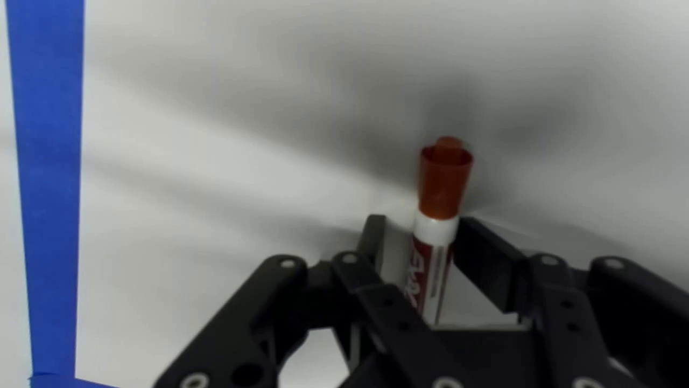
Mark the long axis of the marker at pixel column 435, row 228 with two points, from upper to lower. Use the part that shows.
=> column 450, row 136 and column 420, row 322
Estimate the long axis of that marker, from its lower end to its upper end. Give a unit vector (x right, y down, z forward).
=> (0.02, -0.88, -0.48)
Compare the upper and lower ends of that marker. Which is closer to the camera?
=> upper
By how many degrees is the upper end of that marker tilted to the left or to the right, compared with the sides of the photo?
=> 9 degrees right
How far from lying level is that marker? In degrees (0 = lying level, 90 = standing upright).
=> 4 degrees
